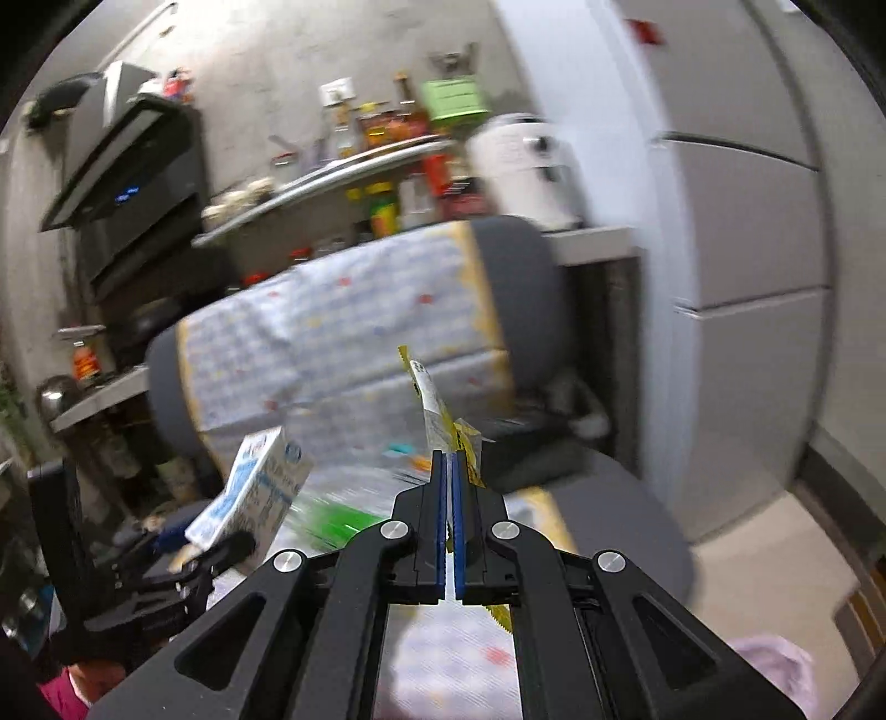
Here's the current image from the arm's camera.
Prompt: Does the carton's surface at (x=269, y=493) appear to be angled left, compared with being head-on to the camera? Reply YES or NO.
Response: NO

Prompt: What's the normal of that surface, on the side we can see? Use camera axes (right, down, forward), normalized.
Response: (0.87, -0.24, -0.44)

